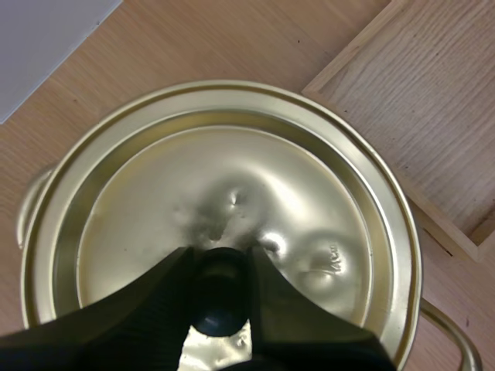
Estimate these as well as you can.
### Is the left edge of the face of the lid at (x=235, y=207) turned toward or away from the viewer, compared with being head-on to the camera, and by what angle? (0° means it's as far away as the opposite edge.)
4° away

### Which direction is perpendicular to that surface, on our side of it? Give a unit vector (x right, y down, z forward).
x=-0.03, y=0.03, z=-1.00

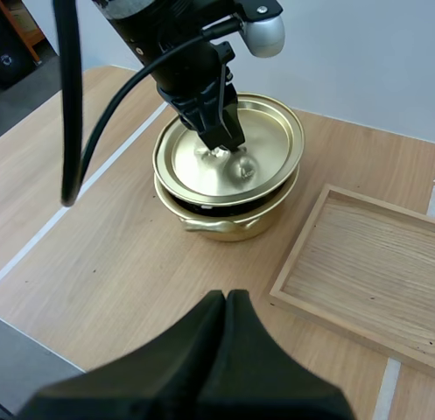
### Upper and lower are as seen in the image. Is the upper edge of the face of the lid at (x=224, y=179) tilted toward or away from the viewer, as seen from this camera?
away

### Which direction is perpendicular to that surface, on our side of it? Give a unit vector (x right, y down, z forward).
x=-0.18, y=-0.60, z=-0.78

